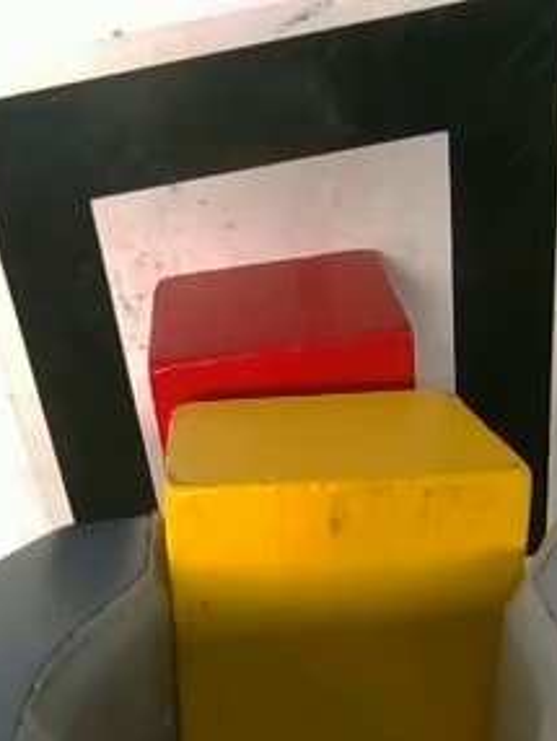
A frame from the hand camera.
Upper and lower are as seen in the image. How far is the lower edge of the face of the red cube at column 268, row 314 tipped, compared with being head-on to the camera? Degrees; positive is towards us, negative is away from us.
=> 71
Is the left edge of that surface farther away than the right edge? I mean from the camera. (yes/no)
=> Yes
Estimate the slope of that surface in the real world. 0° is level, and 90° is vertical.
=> 89°
